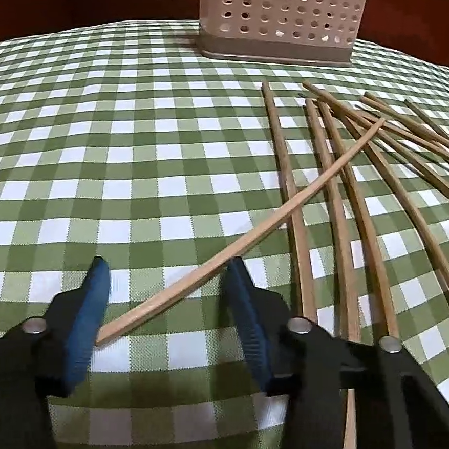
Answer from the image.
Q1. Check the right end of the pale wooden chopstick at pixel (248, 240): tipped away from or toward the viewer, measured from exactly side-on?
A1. away

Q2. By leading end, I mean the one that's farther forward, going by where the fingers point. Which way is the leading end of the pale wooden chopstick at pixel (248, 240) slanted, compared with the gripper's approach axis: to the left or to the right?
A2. right

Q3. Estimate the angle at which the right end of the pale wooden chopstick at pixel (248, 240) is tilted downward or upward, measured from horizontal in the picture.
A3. up by 37 deg

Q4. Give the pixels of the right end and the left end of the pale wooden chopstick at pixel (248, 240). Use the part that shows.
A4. (386, 121) and (96, 343)

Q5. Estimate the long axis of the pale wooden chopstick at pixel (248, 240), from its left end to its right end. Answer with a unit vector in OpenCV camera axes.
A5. (0.72, -0.49, 0.49)

